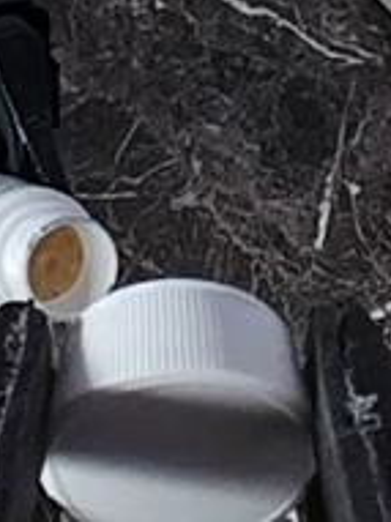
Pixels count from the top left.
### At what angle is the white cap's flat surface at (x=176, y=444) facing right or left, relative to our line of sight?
0 degrees

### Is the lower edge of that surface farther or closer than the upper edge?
farther

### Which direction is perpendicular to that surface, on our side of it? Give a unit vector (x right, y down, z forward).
x=0.02, y=0.56, z=-0.83

